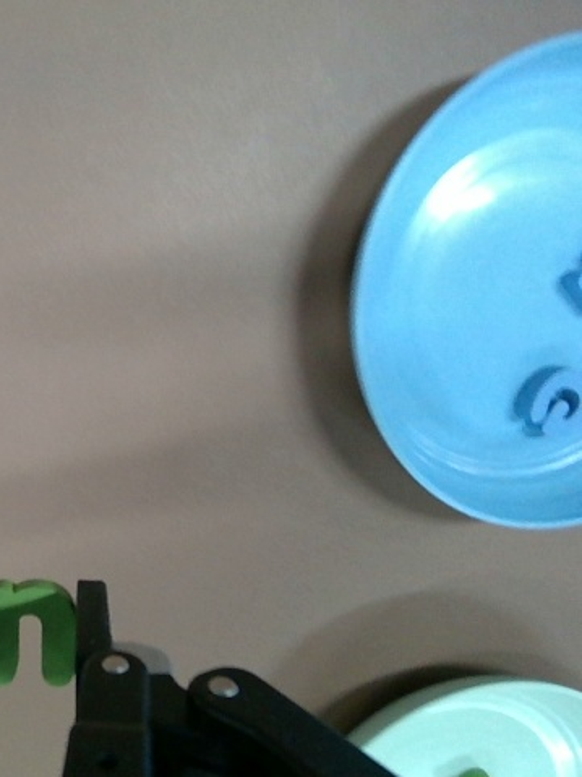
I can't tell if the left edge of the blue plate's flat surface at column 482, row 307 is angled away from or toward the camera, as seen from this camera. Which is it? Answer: toward the camera
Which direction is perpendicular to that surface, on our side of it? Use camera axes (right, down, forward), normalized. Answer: (0.47, 0.16, -0.87)
